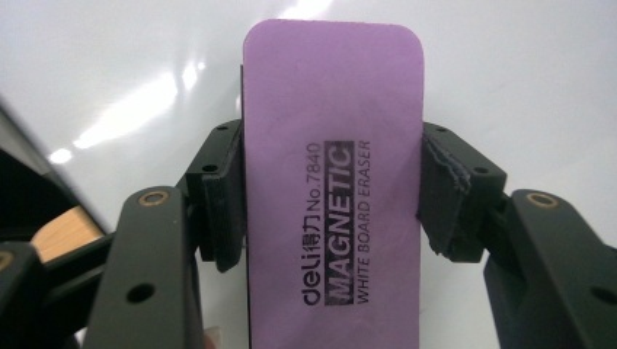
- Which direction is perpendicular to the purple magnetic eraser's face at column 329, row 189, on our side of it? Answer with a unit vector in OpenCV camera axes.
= x=0.10, y=0.07, z=-0.99
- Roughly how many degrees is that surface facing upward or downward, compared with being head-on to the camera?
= 7 deg down
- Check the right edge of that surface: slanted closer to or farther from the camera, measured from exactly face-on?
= Farther
